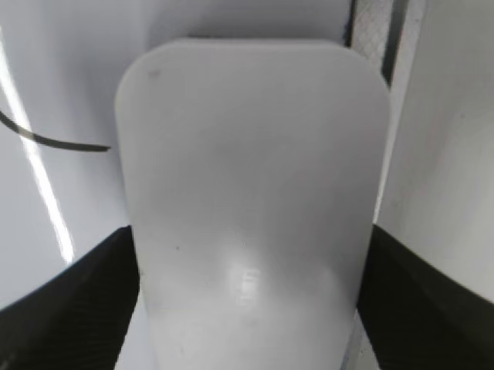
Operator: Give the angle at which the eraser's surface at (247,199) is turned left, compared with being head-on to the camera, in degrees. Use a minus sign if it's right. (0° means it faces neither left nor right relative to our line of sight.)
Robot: 0
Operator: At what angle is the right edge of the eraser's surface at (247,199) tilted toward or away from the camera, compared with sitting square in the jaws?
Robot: 1 degree toward the camera.
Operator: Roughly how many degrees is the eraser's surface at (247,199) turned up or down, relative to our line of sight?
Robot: 30 degrees down.
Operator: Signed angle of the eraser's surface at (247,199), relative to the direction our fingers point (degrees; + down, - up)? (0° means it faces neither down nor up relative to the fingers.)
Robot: 1
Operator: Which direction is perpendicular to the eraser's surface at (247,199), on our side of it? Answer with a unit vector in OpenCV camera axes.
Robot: x=0.00, y=0.47, z=-0.88
